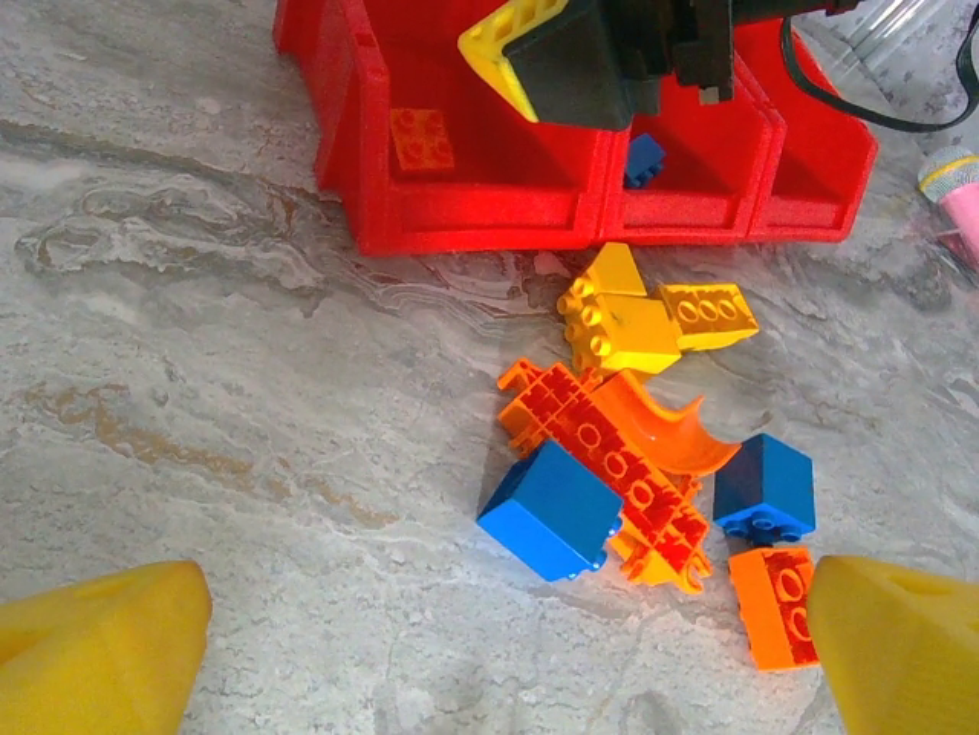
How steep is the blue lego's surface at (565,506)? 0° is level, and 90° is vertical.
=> 1 deg
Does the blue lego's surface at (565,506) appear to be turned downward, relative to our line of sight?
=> No
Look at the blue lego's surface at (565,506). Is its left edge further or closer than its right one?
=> Closer
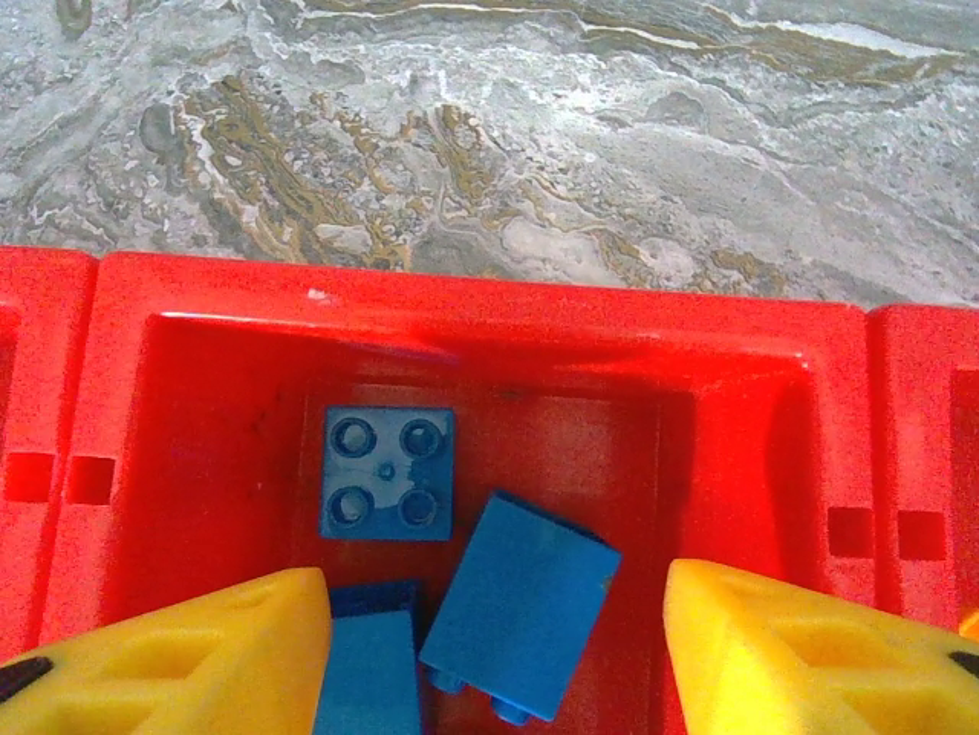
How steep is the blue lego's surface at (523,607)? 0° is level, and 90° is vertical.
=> 1 deg
